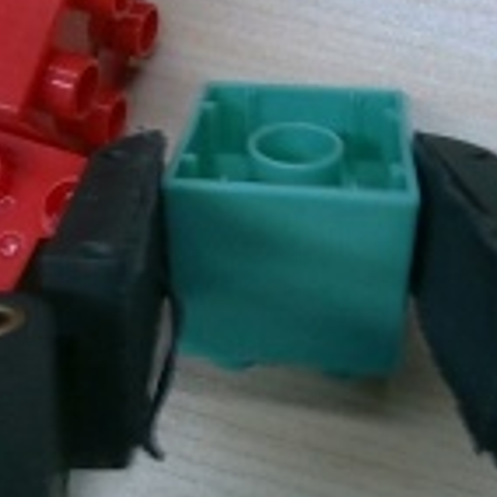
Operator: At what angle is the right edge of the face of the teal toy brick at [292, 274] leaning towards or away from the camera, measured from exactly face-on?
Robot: 3° towards
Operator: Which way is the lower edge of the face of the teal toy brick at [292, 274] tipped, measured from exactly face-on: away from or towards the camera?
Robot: away
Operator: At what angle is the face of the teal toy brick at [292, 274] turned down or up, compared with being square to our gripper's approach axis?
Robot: 5° down
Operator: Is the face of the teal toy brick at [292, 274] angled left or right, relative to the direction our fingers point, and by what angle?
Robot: 7° left
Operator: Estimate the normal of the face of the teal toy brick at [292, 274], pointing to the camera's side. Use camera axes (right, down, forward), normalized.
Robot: [-0.09, 0.50, -0.86]
